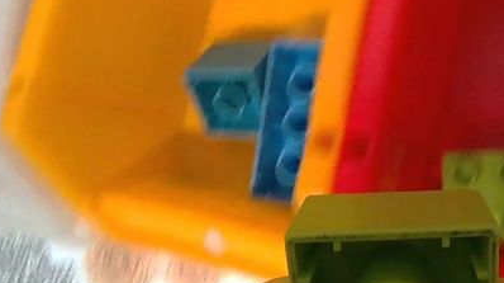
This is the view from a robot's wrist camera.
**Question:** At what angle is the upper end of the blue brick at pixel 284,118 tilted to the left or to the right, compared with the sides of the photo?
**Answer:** 8 degrees to the right

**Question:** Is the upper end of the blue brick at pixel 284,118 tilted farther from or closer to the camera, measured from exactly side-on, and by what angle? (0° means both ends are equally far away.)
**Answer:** 4 degrees farther from the camera

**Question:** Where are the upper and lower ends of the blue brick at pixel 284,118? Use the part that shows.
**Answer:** 296,38 and 272,199

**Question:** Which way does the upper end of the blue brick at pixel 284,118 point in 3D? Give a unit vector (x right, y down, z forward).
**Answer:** [0.14, -0.99, 0.02]

